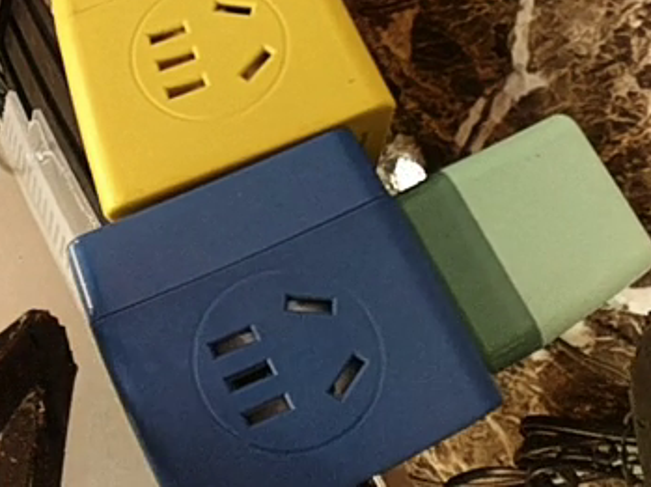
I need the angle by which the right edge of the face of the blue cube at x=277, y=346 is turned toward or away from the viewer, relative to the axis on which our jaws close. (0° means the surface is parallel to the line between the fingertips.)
5° away
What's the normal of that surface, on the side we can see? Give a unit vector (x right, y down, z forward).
(0.02, -0.16, -0.99)
